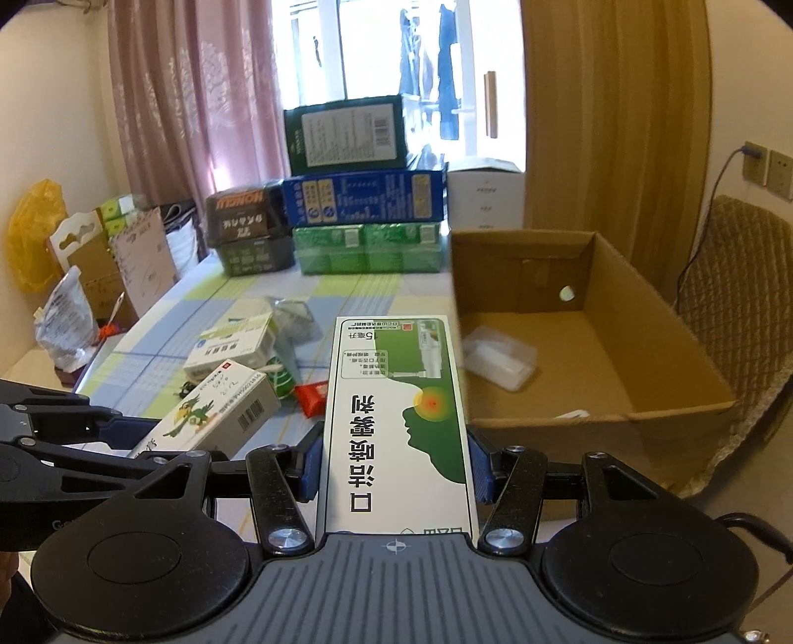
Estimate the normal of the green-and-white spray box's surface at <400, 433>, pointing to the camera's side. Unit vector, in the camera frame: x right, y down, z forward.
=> [0.01, -0.73, -0.69]
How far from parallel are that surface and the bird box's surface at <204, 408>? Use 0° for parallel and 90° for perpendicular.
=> 11 degrees
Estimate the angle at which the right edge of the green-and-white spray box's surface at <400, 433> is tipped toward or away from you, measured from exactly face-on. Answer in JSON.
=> {"direction": "away", "degrees": 1}
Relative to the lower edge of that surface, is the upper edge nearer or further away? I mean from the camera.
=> Further away
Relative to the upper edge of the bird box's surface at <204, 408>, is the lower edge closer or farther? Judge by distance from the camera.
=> Closer
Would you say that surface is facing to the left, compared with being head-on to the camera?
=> Yes
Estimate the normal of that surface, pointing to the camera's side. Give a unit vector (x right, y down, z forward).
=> [-0.13, -0.79, -0.59]
